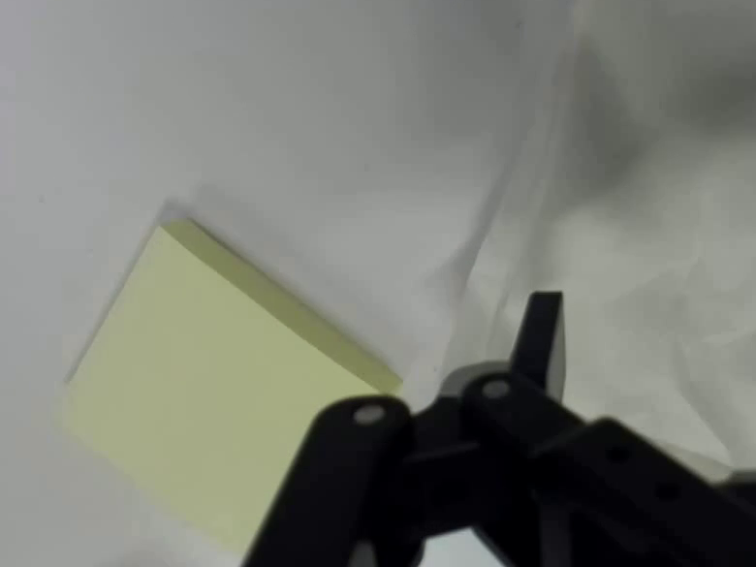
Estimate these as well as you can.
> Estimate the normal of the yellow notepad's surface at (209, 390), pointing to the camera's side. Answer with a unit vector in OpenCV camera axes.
(-0.44, 0.34, -0.83)
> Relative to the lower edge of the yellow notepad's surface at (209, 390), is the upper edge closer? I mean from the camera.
yes
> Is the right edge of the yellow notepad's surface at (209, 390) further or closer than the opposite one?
closer
